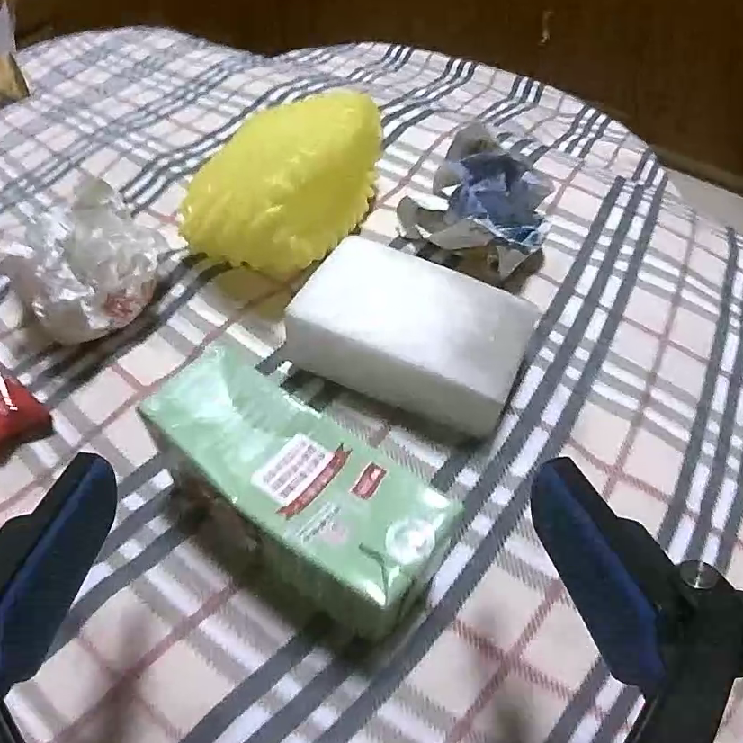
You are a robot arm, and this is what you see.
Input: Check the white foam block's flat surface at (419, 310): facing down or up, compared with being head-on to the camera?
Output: up
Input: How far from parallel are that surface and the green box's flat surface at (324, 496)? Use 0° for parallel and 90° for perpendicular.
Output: 7°
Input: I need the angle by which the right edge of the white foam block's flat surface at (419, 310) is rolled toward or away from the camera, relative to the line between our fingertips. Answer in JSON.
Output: {"direction": "toward", "degrees": 1}
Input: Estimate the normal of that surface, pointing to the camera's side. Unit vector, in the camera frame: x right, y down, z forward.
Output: x=0.06, y=-0.54, z=-0.84
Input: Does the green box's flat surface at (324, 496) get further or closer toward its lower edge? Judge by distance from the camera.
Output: closer
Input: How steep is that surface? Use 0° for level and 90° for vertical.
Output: 5°
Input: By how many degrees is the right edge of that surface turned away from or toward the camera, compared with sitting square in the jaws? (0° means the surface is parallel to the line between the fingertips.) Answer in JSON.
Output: {"direction": "toward", "degrees": 7}
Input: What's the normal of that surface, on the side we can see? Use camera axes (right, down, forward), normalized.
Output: x=-0.04, y=-0.59, z=-0.80
